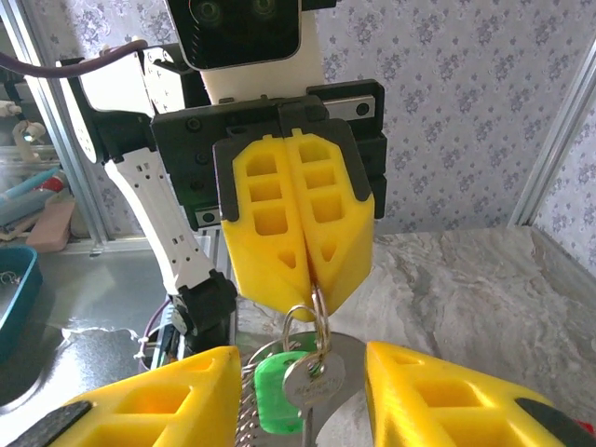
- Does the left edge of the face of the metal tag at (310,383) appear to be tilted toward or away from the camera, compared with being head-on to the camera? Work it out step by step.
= Normal (right, down, forward): [0.30, 0.14, -0.94]
Result: Toward the camera
